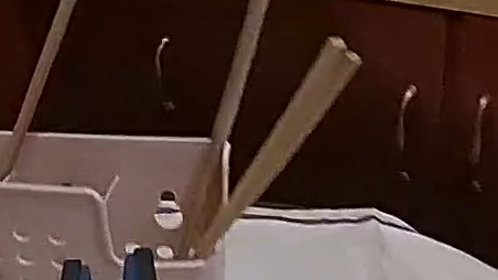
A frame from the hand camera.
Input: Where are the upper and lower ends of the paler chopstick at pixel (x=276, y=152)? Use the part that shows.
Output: (x=351, y=47) and (x=197, y=255)
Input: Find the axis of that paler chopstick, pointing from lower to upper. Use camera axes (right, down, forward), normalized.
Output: [0.46, -0.65, -0.60]
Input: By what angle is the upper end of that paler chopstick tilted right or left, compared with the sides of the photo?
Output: Right by 36 degrees.
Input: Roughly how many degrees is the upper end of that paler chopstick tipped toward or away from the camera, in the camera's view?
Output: Toward by 38 degrees.
